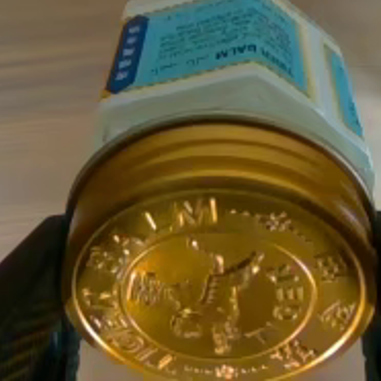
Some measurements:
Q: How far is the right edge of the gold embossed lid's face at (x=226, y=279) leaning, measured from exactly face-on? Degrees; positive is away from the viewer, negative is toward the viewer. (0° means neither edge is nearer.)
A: -3
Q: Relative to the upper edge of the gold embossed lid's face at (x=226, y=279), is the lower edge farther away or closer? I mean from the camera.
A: Farther away
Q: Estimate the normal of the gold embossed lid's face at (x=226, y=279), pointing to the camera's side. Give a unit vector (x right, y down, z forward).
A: (-0.08, 0.58, -0.81)
